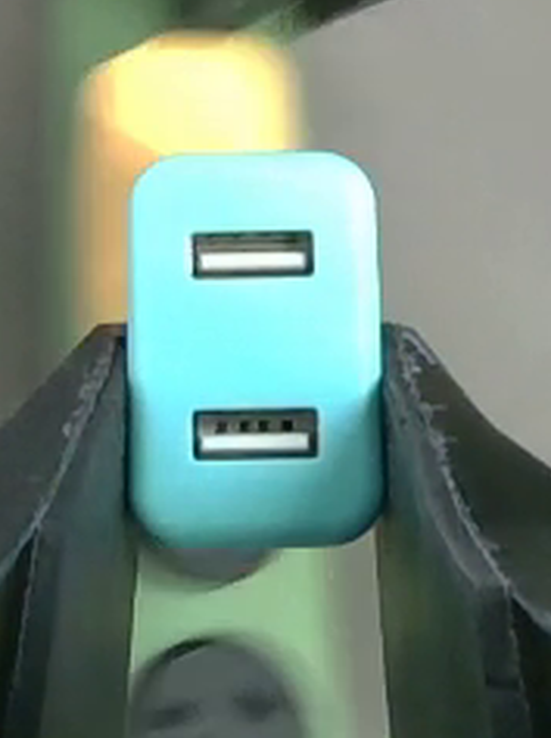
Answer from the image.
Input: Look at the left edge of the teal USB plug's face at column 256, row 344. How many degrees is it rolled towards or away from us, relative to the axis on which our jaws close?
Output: Towards by 2°.
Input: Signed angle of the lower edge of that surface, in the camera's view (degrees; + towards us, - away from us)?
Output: 1
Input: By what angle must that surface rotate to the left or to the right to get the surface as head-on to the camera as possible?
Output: Turn it left by 2°.
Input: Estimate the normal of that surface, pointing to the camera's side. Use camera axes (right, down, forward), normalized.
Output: (0.04, 0.00, -1.00)
